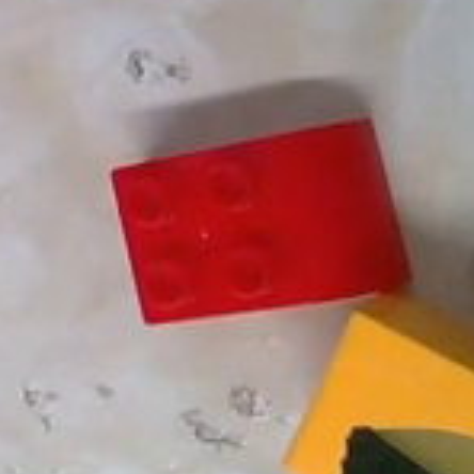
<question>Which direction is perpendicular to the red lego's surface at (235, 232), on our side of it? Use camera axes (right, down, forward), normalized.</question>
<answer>(-0.23, 0.09, -0.97)</answer>
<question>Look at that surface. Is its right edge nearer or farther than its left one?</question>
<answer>Nearer</answer>
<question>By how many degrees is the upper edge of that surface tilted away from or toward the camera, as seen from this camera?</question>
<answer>Toward the camera by 5 degrees</answer>
